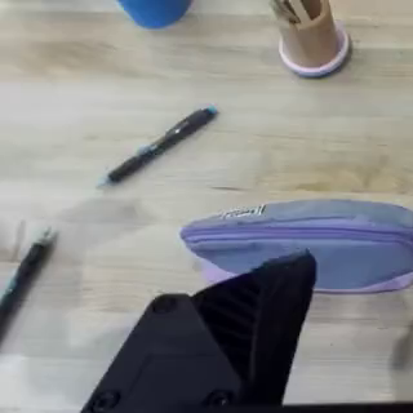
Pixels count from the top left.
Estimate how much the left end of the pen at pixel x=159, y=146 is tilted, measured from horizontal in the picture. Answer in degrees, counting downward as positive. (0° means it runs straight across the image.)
34
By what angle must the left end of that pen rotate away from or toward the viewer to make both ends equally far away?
Turn it toward the viewer by 6 deg
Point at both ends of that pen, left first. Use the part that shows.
x=100, y=187 and x=214, y=108
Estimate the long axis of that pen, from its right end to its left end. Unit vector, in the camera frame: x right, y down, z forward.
[-0.77, 0.62, 0.12]
